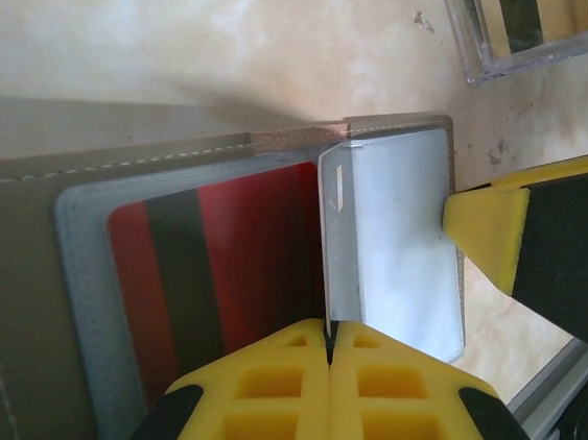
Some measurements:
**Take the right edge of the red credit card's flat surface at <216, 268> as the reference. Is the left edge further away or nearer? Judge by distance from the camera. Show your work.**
Normal (right, down, forward): [0.56, 0.09, -0.82]
Result: Nearer

